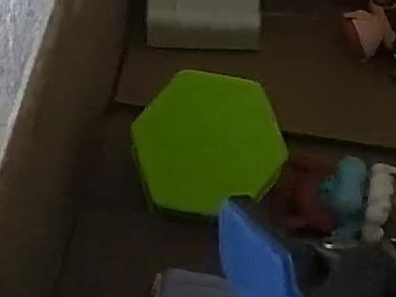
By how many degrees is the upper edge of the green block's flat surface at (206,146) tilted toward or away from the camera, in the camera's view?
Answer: 11° away
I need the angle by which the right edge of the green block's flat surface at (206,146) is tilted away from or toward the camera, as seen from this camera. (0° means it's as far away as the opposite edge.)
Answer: 1° away
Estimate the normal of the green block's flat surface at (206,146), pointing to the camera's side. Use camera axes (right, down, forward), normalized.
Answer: x=0.01, y=-0.18, z=-0.98
